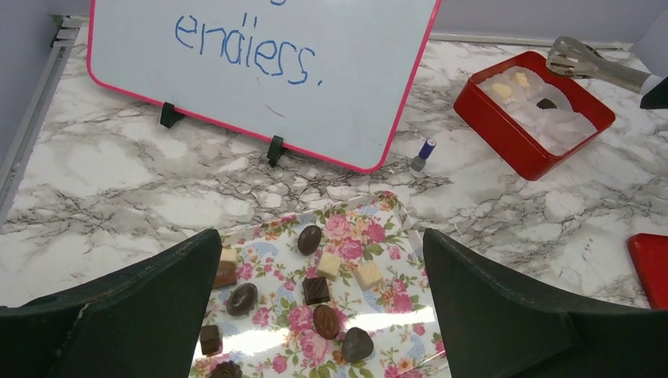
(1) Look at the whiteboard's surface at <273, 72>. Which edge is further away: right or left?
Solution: the left edge
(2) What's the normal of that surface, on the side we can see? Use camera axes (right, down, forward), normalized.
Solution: (-0.15, 0.25, -0.96)
